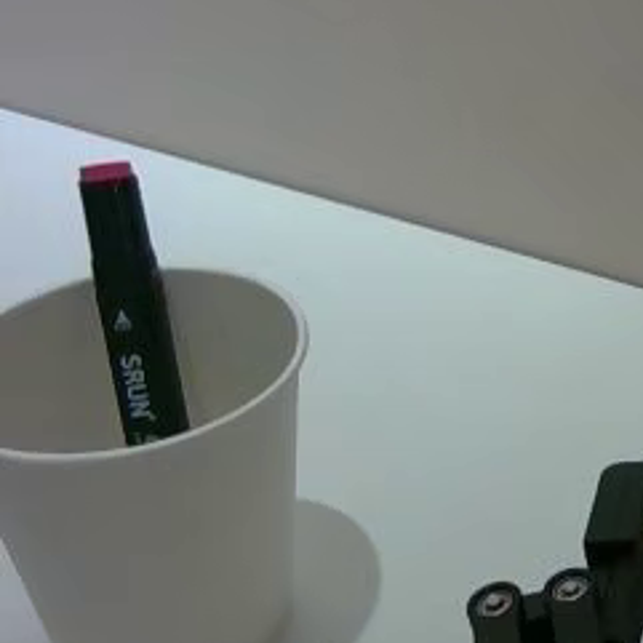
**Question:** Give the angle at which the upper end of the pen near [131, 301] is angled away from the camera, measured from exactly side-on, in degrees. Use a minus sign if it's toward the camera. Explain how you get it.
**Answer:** Ends: upper [104, 162]; lower [158, 439]
Axis, lower to upper (right, down, forward): [-0.19, -0.98, -0.07]
Result: -2

